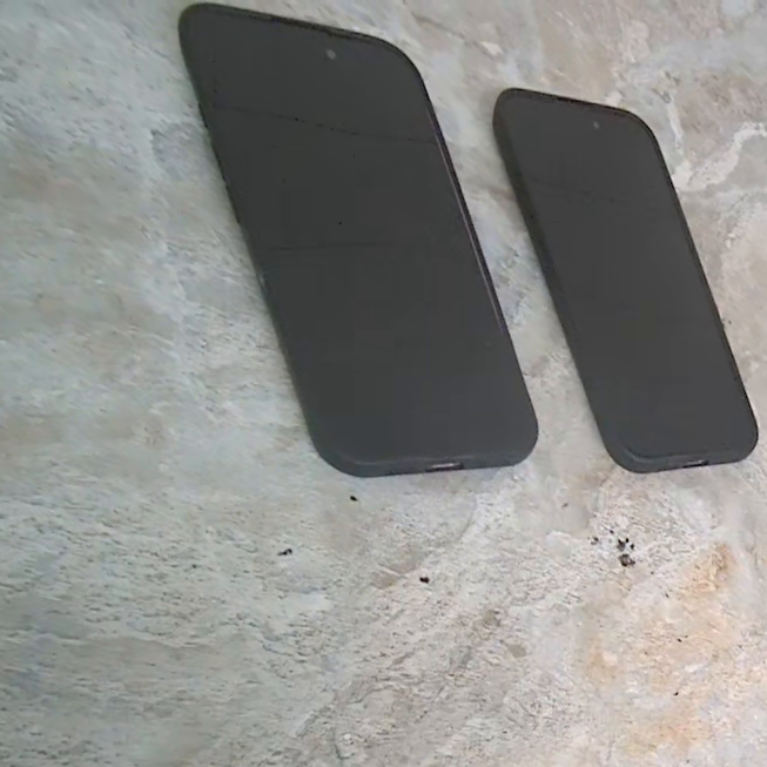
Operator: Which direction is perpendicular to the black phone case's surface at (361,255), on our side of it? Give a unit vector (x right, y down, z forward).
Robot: (0.17, -0.53, -0.83)
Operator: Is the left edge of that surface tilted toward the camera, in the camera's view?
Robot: Yes.
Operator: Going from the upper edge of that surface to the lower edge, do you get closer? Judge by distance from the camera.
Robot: Yes.
